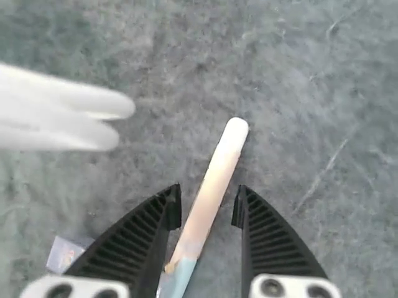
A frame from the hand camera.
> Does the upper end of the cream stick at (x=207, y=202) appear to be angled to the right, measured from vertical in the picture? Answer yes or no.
yes
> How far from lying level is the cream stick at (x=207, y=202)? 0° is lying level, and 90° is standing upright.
3°
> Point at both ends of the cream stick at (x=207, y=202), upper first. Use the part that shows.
(x=241, y=118) and (x=168, y=297)
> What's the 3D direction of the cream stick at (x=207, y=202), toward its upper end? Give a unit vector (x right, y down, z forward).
x=0.38, y=-0.93, z=0.01
